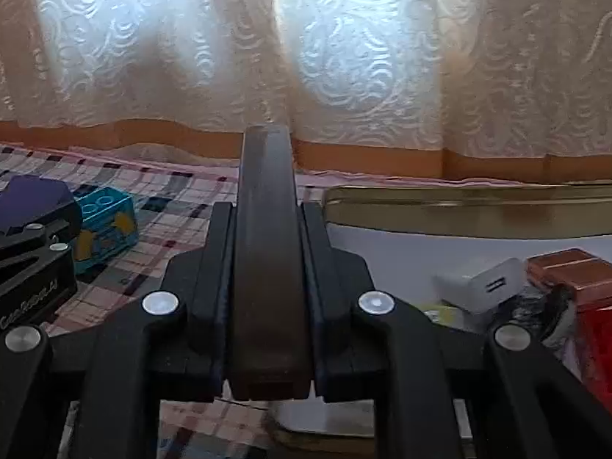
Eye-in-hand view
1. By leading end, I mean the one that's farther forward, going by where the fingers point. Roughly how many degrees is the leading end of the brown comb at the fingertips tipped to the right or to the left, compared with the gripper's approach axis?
Right by 1 degree.
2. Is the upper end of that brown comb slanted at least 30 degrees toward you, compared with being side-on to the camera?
No.
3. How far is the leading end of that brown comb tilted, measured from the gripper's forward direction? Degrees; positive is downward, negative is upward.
-13
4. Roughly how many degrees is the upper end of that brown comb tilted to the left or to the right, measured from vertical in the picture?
0 degrees.
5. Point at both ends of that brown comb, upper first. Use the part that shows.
(268, 124) and (268, 400)
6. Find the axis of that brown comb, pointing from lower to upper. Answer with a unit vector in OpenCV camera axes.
x=-0.07, y=-0.70, z=0.72
